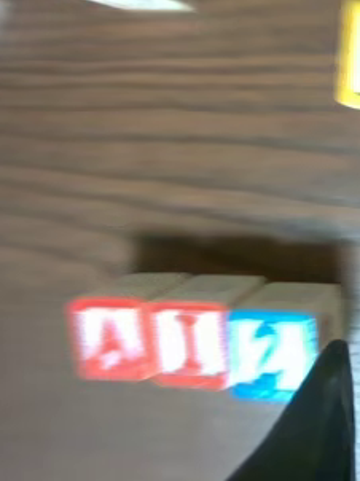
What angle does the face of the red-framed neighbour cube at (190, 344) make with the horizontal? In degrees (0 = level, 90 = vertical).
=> 0°
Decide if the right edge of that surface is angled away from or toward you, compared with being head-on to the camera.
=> toward me
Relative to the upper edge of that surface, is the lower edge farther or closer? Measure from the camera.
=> farther
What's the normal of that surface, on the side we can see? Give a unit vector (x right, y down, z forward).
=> (-0.57, 0.21, -0.80)
